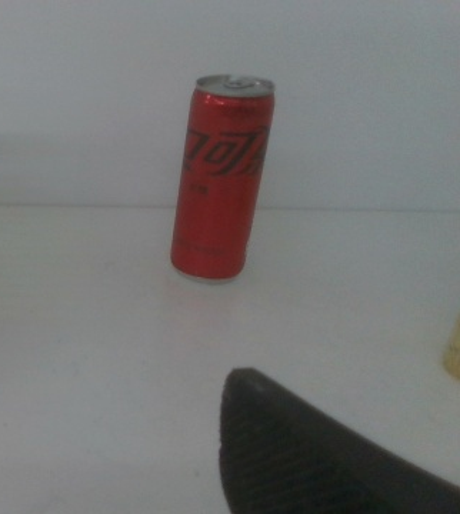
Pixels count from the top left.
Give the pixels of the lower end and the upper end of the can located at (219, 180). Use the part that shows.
(202, 278) and (238, 76)
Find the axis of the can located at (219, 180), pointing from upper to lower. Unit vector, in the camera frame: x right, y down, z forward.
[-0.16, 0.84, 0.52]
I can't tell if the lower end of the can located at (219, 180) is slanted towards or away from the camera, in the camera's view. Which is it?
Away.
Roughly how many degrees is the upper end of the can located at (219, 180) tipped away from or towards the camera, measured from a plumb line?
4° towards.
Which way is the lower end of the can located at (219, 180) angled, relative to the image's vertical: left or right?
Left.
